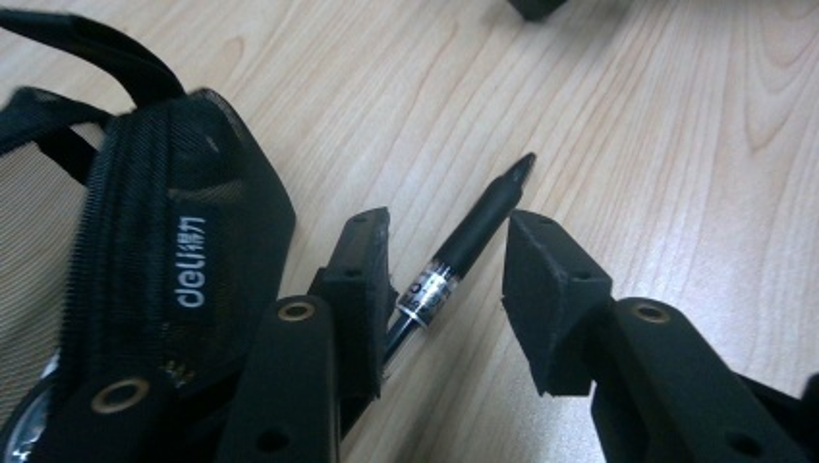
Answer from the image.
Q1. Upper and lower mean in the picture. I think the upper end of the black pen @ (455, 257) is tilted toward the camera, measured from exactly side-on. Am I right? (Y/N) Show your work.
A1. Ends: upper (533, 154); lower (378, 358)
Axis, lower to upper (right, down, forward): [0.61, -0.73, 0.31]
Result: N

